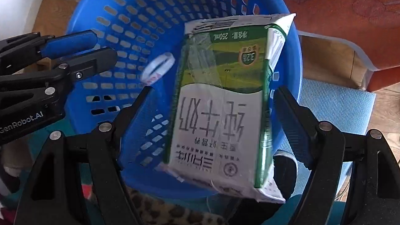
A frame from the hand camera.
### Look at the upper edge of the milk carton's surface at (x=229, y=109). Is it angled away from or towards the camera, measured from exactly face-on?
away

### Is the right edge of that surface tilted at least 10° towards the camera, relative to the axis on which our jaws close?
yes

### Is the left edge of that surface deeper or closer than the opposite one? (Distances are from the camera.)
deeper

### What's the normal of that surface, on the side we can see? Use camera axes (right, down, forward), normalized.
(-0.38, -0.13, -0.92)

